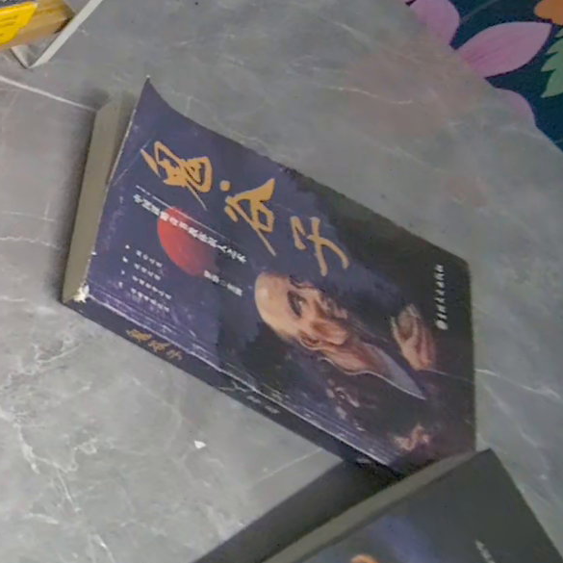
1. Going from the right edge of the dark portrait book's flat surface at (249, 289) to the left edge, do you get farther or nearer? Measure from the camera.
nearer
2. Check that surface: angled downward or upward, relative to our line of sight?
upward
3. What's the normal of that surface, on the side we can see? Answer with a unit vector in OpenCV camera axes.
(0.76, -0.40, -0.52)
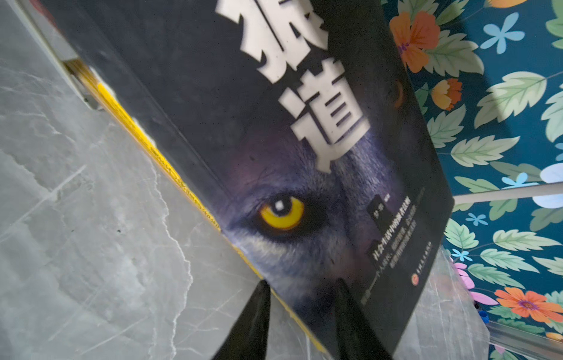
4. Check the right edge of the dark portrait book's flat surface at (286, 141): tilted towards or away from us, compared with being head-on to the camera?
away from us
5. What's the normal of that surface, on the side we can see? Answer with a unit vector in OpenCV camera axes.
(0.43, -0.06, -0.90)
